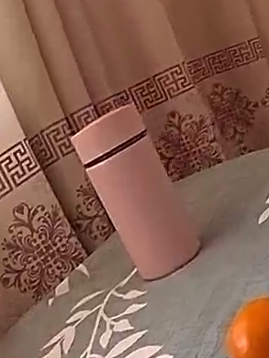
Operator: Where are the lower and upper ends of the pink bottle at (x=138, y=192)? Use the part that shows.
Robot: (x=175, y=269) and (x=103, y=114)
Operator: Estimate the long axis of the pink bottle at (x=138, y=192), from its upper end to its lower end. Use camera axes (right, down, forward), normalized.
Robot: (0.44, 0.88, 0.18)
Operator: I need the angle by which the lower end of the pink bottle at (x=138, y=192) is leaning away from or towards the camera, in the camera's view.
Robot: Away by 12°
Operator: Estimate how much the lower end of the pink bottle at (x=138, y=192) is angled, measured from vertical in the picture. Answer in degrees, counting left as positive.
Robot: -25
